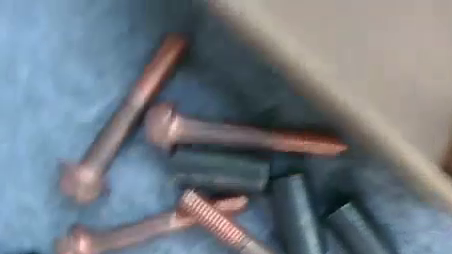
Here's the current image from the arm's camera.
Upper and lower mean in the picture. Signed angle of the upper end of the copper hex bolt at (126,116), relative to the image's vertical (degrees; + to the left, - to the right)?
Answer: -35
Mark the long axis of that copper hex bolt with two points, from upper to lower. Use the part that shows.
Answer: (181,36) and (69,198)
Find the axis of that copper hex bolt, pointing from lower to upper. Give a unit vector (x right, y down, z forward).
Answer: [0.58, -0.81, 0.03]
